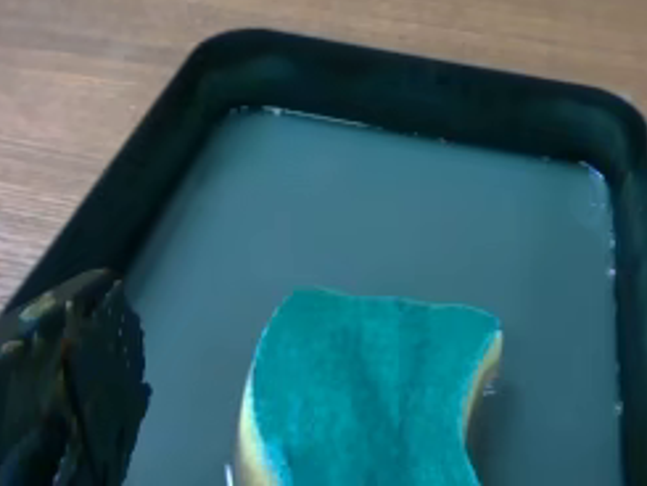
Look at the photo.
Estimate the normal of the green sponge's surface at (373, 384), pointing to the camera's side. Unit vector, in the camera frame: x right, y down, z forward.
[0.05, -0.72, -0.69]

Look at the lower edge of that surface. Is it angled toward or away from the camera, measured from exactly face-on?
toward the camera

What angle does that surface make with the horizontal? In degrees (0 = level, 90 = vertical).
2°

